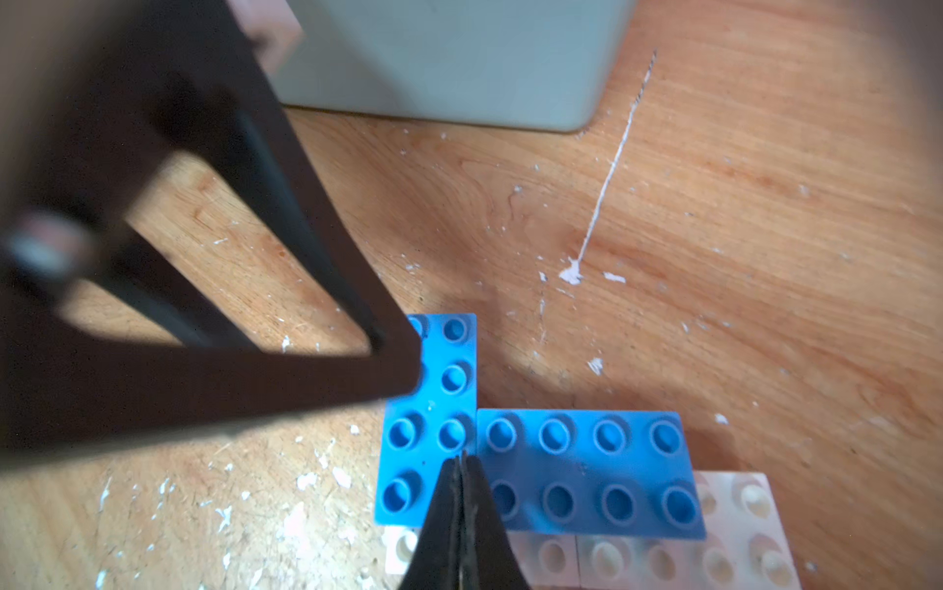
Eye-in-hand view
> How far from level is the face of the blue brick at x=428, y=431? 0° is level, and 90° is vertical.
4 degrees
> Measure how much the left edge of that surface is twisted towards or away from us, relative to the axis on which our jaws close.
3 degrees away
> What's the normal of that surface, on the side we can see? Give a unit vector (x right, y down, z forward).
(-0.04, -0.46, -0.89)
